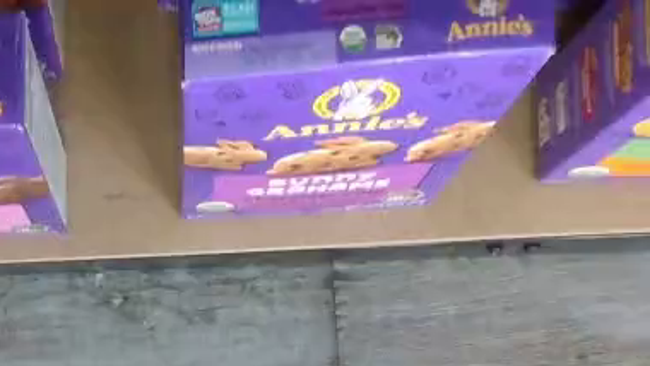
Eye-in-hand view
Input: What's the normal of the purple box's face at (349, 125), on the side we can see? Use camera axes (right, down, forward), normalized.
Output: (0.09, 0.95, -0.29)
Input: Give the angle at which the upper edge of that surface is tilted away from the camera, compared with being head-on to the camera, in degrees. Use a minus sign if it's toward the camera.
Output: -70
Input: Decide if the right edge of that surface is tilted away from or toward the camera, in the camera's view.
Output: away
